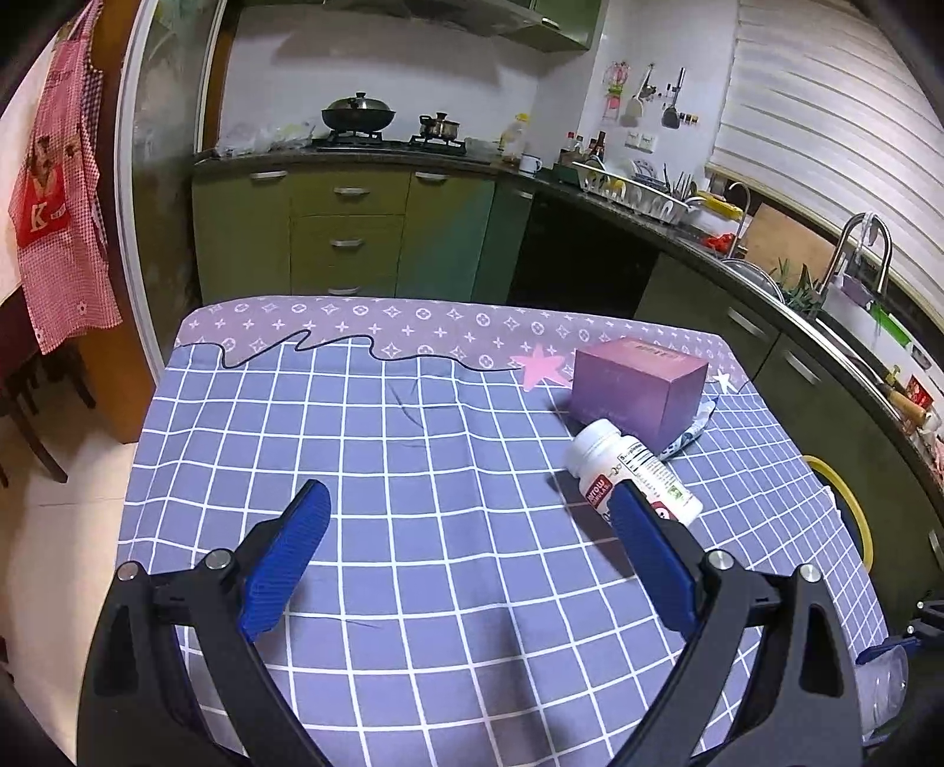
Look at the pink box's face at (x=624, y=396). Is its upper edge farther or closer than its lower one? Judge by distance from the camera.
Closer.
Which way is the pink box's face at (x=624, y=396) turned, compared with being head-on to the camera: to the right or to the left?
Left.
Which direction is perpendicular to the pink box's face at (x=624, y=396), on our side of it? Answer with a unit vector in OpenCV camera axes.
[-0.81, 0.19, -0.55]
